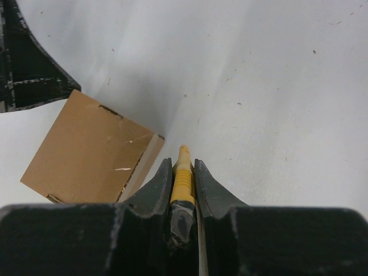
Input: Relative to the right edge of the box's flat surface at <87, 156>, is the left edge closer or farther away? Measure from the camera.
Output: Farther away.
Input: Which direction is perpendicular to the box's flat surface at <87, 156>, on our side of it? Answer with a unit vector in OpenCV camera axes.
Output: [-0.11, -0.13, -0.98]
